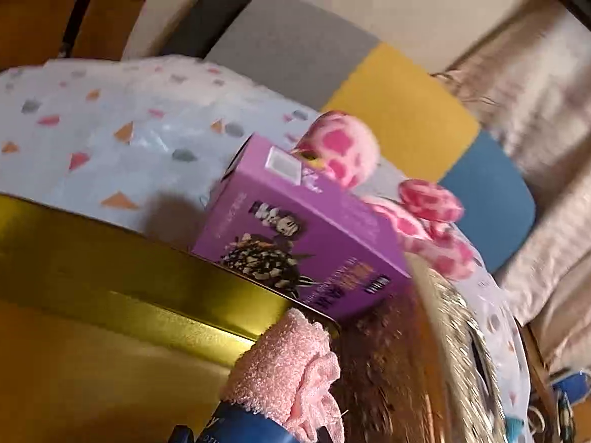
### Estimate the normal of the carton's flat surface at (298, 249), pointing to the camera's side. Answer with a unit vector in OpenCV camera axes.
(-0.01, 0.51, -0.86)

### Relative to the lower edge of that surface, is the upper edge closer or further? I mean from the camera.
closer

